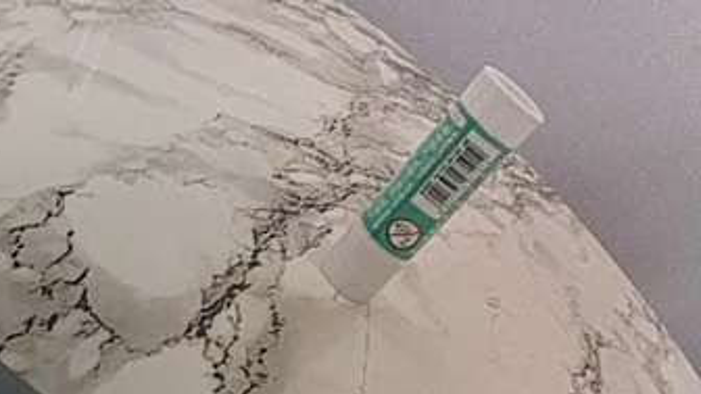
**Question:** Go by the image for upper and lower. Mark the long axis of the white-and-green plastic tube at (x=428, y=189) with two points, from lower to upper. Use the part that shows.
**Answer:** (x=337, y=289) and (x=518, y=87)

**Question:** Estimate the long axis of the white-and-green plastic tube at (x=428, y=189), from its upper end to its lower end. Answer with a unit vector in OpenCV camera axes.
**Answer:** [-0.58, 0.70, 0.42]

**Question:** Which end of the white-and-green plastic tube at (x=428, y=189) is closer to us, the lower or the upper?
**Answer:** the upper end

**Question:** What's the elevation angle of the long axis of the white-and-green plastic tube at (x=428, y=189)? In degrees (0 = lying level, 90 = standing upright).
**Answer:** 88 degrees

